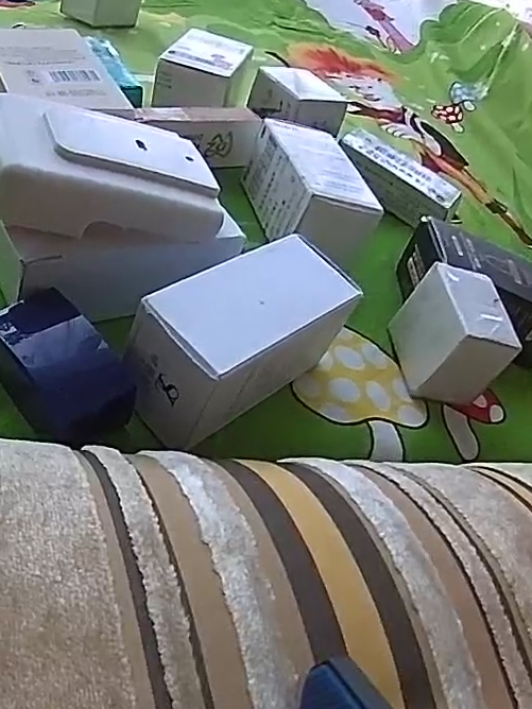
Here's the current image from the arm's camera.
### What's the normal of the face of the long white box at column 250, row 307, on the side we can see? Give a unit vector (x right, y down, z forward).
x=0.39, y=-0.63, z=-0.67

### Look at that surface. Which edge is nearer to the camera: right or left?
left

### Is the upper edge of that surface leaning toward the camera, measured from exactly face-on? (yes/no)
no

